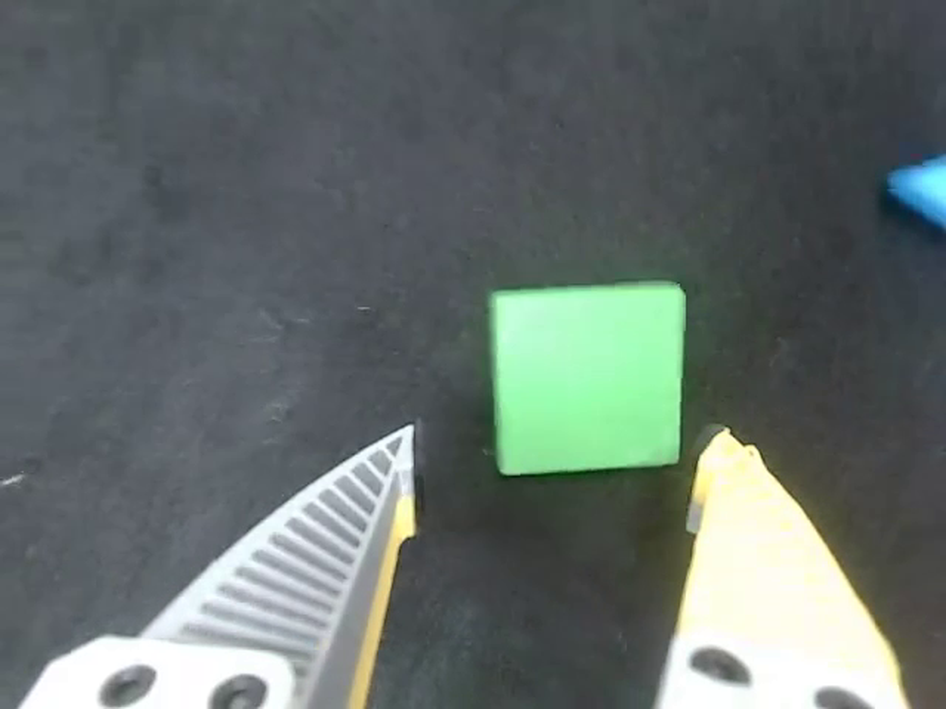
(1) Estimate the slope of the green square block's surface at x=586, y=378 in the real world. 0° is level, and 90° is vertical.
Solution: 3 deg.
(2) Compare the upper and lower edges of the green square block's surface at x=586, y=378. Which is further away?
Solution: Lower.
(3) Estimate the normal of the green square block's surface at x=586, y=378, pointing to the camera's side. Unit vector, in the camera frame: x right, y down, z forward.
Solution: x=0.02, y=0.20, z=-0.98
